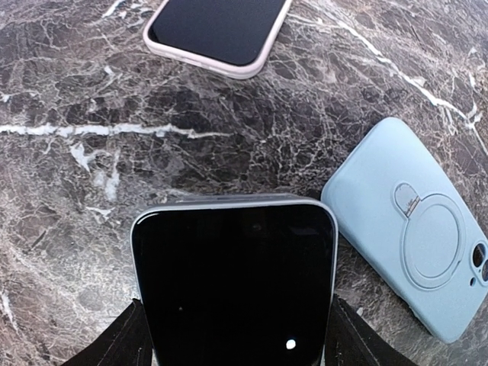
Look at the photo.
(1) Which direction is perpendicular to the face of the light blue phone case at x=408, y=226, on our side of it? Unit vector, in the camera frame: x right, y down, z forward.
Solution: [0.04, -0.13, -0.99]
